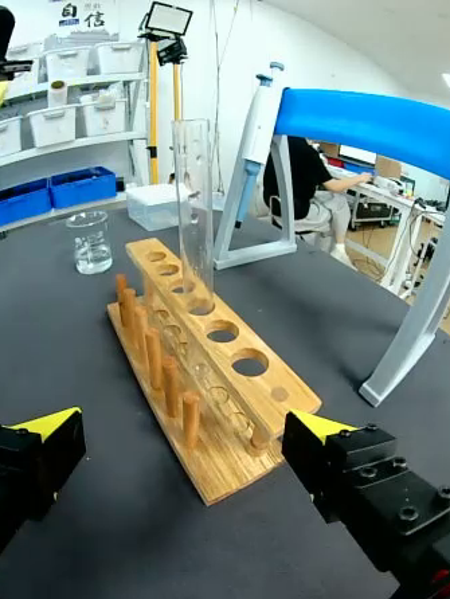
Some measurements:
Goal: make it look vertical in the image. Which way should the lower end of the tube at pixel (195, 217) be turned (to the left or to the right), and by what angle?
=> Turn it left by 3°.
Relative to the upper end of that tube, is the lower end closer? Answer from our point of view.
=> No.
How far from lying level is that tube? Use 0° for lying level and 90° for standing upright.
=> 88°.
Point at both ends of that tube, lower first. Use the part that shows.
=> (200, 315) and (189, 120)
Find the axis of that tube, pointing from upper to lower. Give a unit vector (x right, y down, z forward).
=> [-0.02, 0.81, 0.59]
